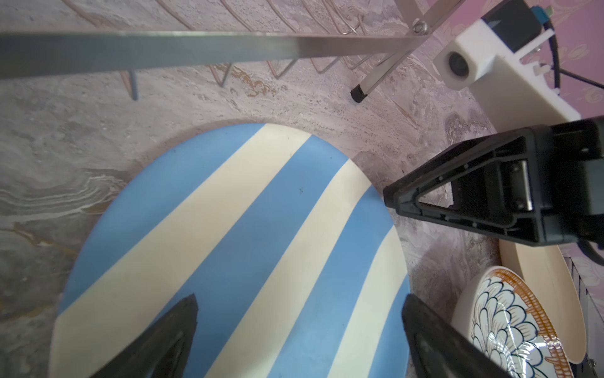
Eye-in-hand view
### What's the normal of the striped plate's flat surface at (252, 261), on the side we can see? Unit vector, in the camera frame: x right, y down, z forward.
x=0.50, y=-0.26, z=-0.82

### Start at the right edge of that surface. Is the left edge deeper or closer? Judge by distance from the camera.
closer

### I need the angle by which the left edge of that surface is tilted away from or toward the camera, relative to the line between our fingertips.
29 degrees toward the camera

